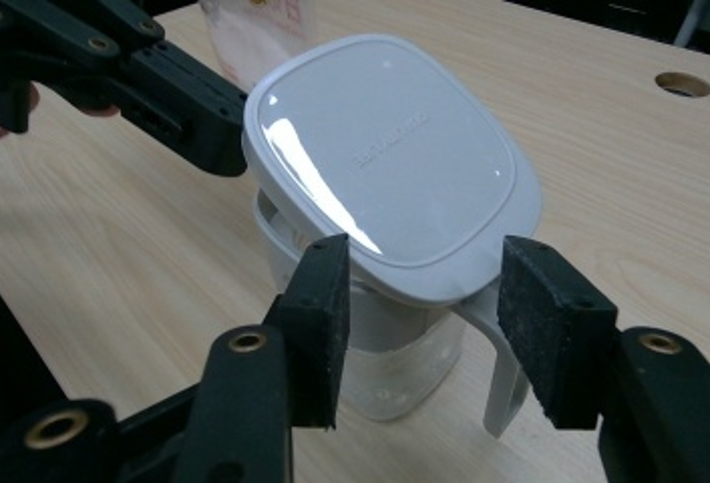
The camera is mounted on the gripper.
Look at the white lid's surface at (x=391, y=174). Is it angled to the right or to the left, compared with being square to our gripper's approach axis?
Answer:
Right.
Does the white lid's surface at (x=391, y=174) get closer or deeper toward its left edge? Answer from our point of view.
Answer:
Closer.
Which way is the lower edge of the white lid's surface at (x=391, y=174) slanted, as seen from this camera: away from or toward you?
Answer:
Toward.
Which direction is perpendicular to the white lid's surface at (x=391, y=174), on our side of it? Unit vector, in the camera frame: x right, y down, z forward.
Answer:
[0.21, -0.37, -0.90]
